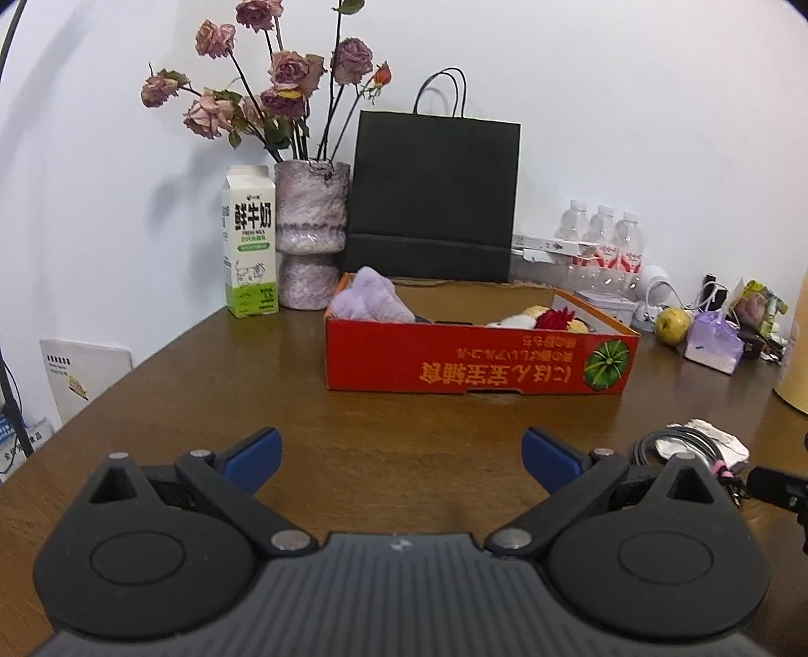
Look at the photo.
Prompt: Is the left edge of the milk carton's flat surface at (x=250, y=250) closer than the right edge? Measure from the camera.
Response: yes

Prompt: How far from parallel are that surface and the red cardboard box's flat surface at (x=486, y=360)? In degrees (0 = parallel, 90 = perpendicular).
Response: 33 degrees

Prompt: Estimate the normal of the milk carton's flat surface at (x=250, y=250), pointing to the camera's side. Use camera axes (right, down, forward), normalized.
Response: x=0.59, y=0.27, z=-0.76

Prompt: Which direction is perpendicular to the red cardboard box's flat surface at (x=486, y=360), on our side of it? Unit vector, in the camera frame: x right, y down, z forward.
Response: x=0.06, y=0.35, z=-0.93

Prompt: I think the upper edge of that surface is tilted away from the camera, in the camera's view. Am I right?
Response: no

